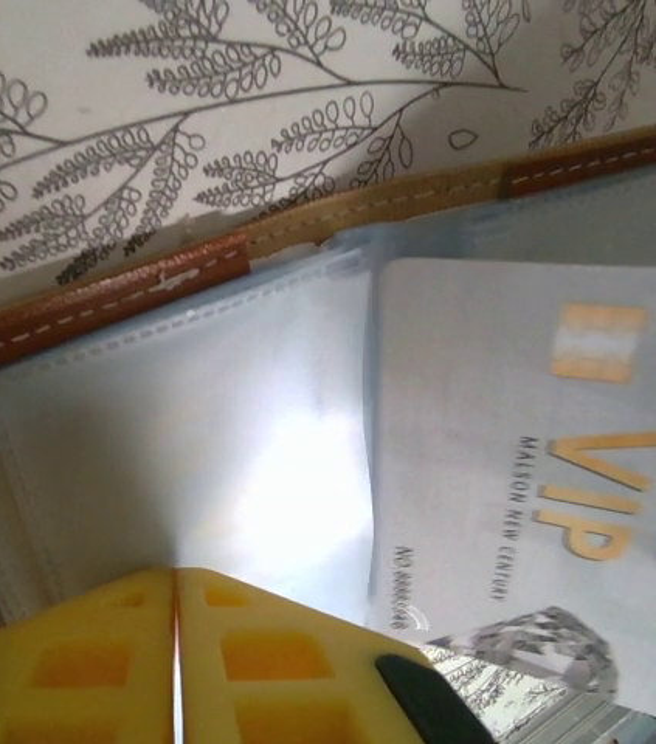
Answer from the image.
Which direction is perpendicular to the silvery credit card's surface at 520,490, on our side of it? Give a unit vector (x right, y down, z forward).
x=-0.40, y=0.47, z=-0.78

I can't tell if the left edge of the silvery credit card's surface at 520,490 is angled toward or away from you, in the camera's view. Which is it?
Away

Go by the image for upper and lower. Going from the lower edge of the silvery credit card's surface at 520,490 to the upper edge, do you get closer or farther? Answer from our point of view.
Closer

